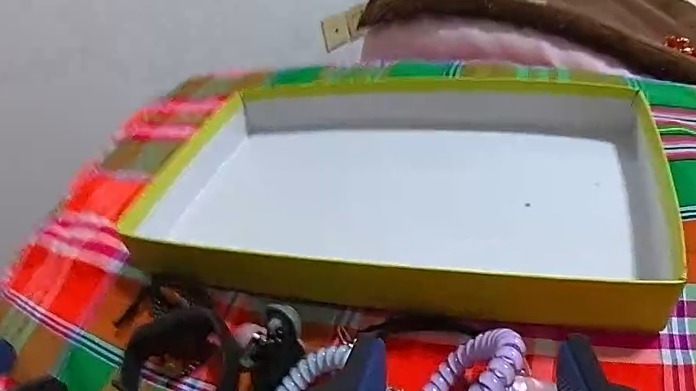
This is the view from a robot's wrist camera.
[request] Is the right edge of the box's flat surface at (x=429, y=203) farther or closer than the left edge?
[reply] closer
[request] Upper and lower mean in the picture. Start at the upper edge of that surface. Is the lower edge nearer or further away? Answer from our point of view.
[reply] nearer
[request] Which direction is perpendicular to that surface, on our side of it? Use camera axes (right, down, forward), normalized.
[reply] (-0.24, -0.75, -0.61)
